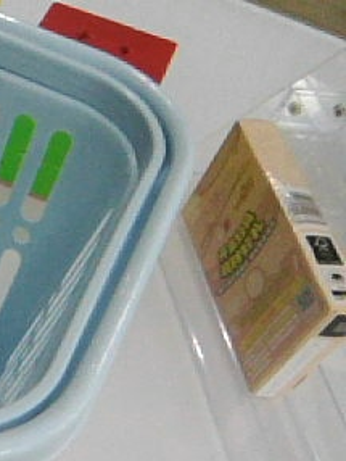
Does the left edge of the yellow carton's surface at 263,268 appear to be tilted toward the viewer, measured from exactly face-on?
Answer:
No
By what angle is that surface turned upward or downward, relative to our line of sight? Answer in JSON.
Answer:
{"direction": "up", "degrees": 8}
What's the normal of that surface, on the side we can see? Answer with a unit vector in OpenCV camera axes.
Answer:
(-0.88, -0.08, -0.47)
